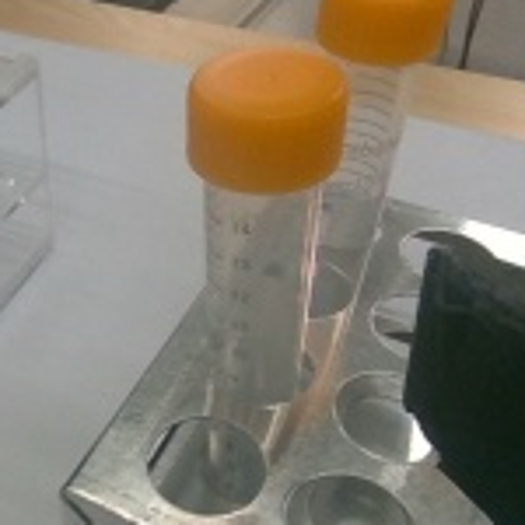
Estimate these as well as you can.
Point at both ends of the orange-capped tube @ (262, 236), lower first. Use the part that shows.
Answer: (256, 416) and (268, 49)
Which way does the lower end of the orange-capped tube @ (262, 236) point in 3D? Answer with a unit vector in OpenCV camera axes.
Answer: (-0.02, 0.74, 0.67)
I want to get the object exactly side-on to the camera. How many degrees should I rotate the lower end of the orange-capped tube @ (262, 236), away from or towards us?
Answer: turn it 43 degrees towards us
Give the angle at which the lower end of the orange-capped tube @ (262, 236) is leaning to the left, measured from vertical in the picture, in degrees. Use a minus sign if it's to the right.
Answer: 2
